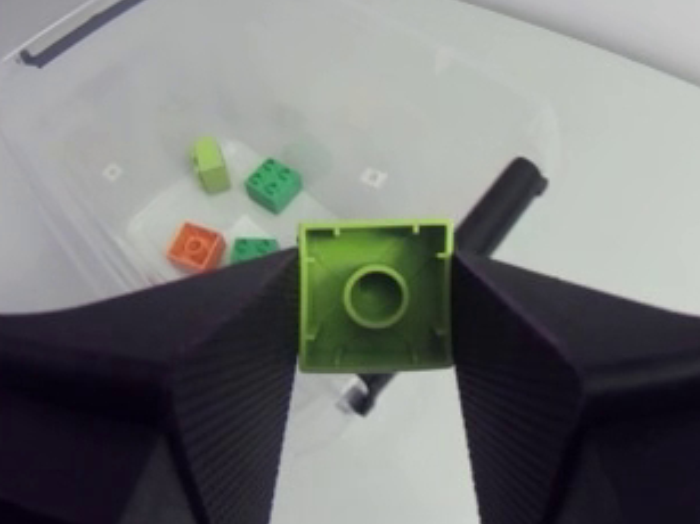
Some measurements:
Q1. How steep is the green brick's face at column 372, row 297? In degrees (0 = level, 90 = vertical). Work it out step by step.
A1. Normal (right, down, forward): [-0.03, 0.11, -0.99]
Up: [-0.05, -0.45, -0.89]
Result: 33°

